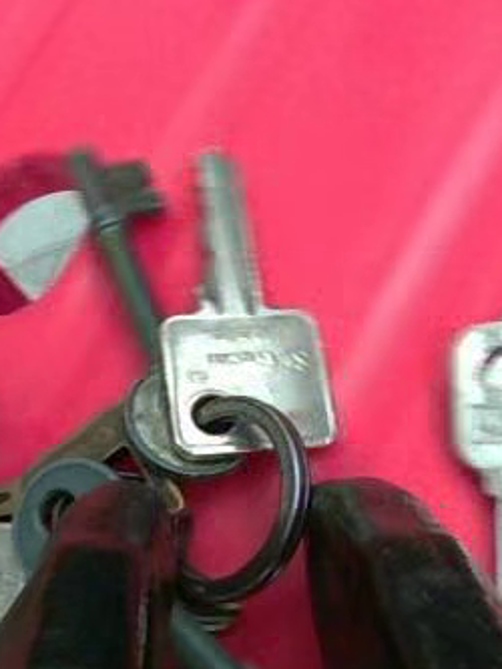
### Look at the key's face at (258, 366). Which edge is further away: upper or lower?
Upper

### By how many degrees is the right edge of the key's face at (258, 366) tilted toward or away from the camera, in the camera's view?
Away by 11°

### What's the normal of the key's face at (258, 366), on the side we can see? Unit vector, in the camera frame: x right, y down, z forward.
x=0.17, y=-0.46, z=-0.87

